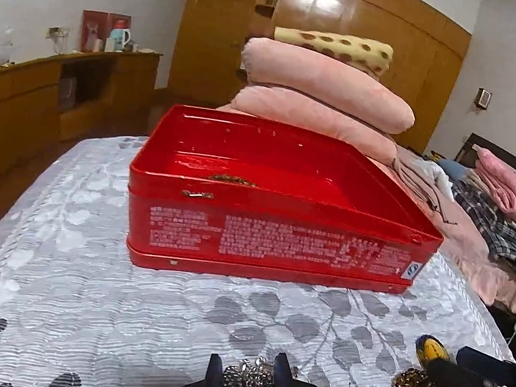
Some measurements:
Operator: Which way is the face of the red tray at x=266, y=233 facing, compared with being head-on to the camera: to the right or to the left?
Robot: to the right
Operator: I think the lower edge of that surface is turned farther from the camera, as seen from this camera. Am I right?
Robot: yes
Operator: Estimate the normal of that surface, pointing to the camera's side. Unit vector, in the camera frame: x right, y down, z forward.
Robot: (0.14, 0.46, -0.88)
